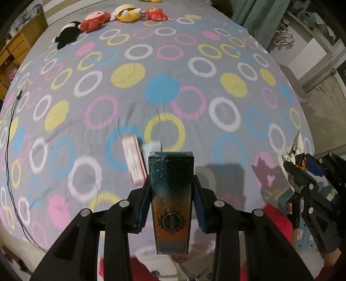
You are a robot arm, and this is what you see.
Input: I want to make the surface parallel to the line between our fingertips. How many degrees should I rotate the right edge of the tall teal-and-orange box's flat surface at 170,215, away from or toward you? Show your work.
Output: Normal (right, down, forward): (-0.01, 0.07, -1.00)
Line between the fingertips: (1.00, 0.01, 0.02)
Result: Turn it 2 deg away from me
